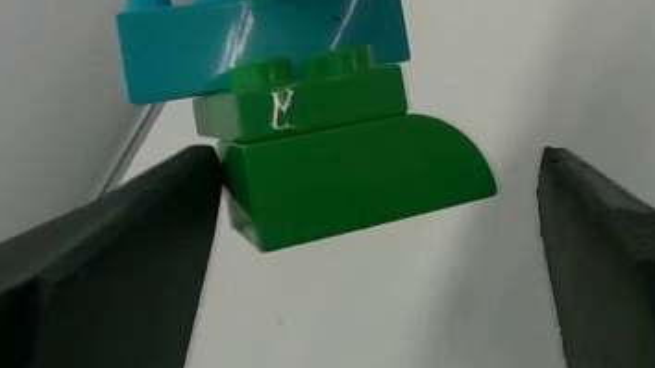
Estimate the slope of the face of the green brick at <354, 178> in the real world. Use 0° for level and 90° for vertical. 50°
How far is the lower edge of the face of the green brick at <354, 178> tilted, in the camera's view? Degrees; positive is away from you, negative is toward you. -5
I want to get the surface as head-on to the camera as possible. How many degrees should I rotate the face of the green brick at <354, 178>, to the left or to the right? turn it 9° left
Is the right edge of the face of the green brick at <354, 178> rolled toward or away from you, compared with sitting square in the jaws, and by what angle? 13° away
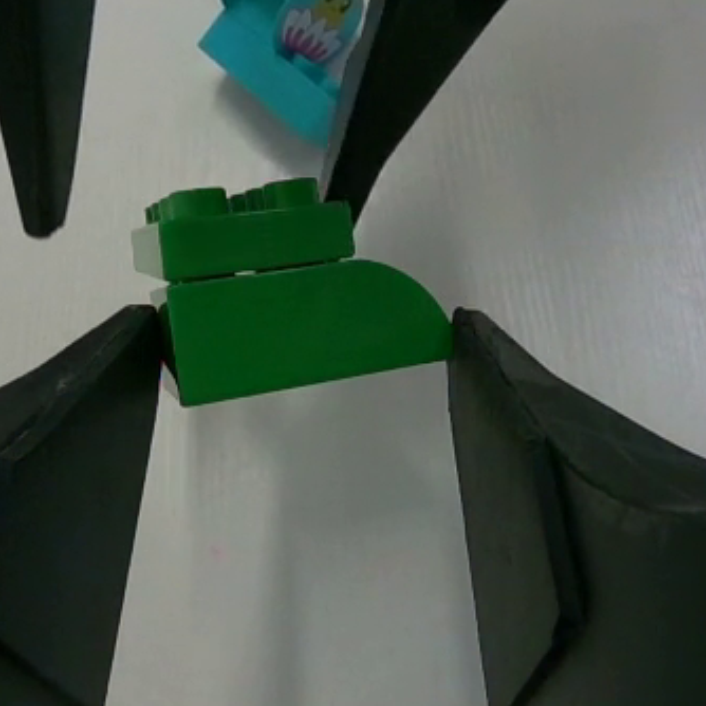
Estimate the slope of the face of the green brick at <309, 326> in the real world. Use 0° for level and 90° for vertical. 25°
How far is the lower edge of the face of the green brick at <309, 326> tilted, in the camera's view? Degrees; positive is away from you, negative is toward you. 1
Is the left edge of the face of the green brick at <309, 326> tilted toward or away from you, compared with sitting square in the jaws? toward
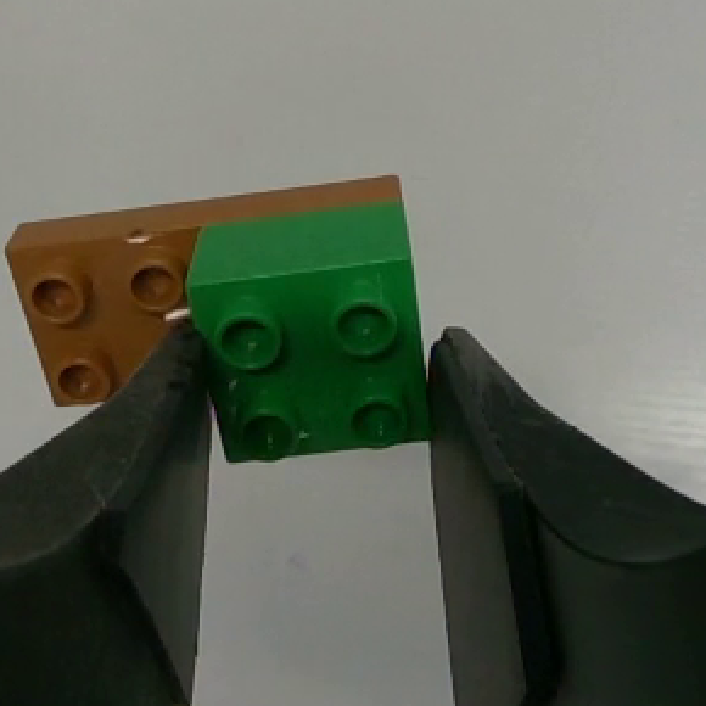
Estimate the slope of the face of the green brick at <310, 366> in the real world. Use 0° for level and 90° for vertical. 39°
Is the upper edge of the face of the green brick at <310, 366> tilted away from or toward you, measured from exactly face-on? toward
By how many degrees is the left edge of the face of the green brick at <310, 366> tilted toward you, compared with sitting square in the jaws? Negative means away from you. -1
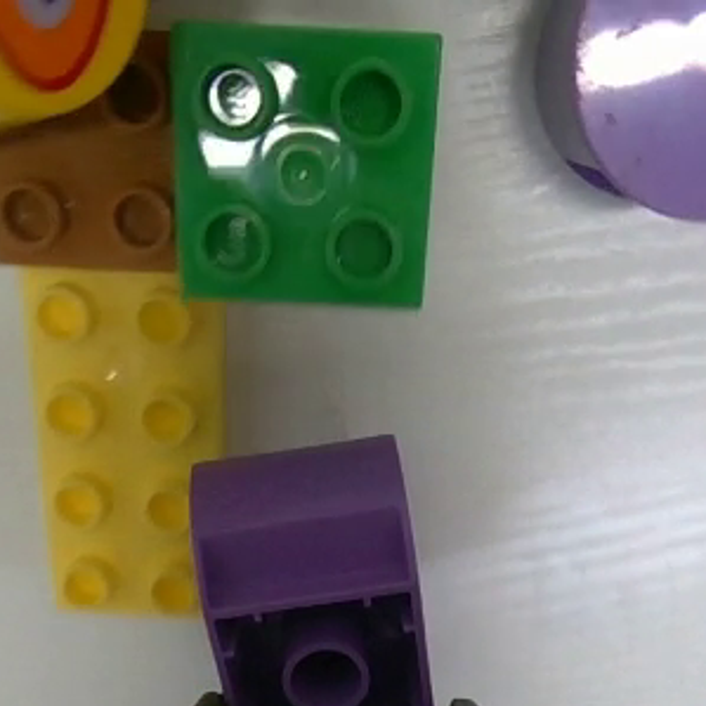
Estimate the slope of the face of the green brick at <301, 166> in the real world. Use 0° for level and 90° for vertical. 10°
